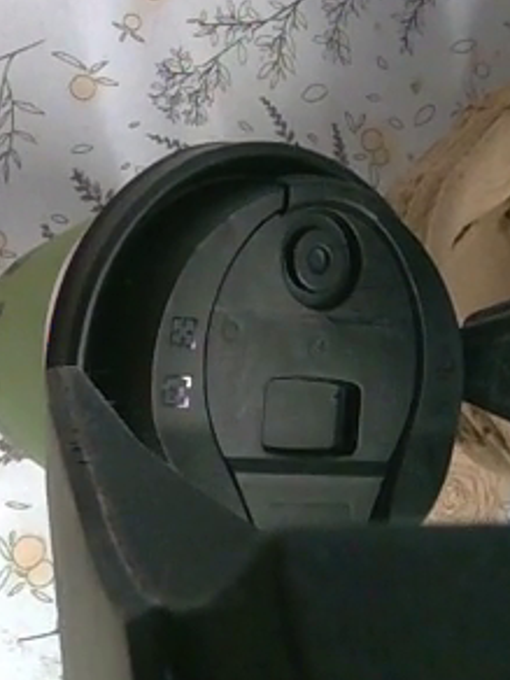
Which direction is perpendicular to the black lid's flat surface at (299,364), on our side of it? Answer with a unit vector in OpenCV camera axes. [0.55, 0.02, -0.83]
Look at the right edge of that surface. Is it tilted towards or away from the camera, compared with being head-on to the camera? Away.
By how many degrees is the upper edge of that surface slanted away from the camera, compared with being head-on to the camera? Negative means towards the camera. -3
